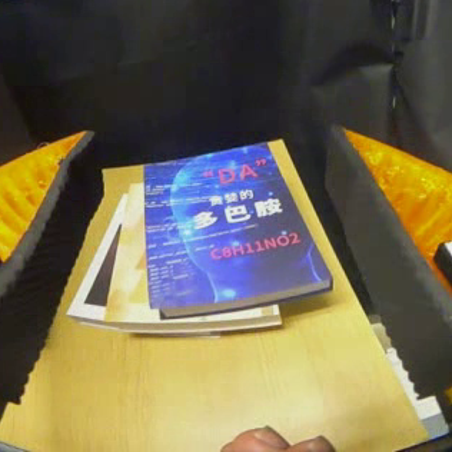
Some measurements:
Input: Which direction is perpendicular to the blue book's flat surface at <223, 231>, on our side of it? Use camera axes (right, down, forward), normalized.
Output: x=-0.21, y=-0.61, z=-0.77
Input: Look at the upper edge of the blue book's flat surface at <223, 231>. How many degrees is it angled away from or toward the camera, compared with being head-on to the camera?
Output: 38° away
